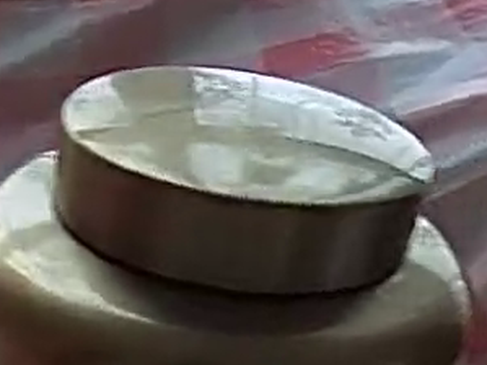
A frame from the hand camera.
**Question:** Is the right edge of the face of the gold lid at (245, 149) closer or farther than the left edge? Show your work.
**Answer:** Normal (right, down, forward): x=0.19, y=-0.89, z=-0.41
Result: Farther.

